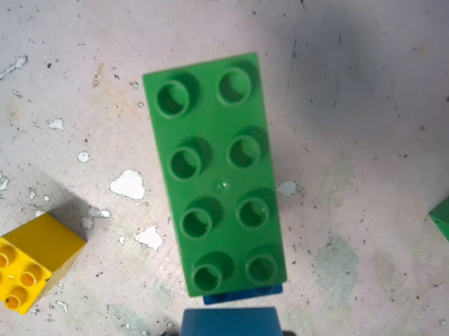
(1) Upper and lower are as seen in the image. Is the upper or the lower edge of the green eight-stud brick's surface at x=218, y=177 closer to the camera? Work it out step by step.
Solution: Normal (right, down, forward): (0.03, 0.15, -0.99)
Result: the upper edge
